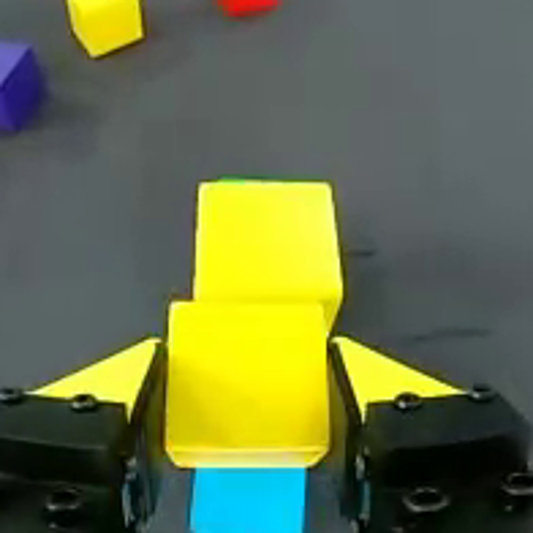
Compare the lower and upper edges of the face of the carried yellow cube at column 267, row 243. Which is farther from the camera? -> The upper edge.
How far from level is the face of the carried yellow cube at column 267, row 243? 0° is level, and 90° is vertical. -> 1°.
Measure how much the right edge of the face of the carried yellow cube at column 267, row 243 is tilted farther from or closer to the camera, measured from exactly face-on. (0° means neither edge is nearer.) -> Farther from the camera by 1°.
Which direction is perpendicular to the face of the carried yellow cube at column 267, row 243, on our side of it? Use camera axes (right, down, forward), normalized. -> (0.02, -0.49, -0.87)
